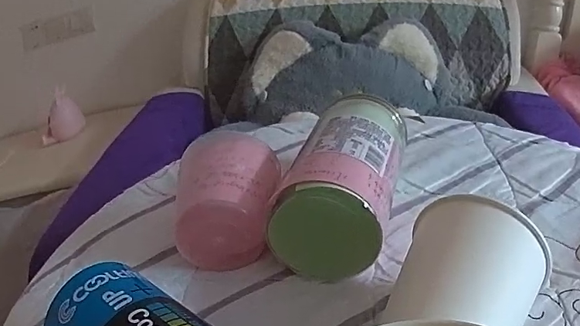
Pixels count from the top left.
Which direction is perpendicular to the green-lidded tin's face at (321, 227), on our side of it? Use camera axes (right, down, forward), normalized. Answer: [-0.26, 0.42, -0.87]
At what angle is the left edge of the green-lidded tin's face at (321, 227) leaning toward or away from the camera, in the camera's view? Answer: 14° away from the camera
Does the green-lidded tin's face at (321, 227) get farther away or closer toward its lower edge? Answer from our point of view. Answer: farther away
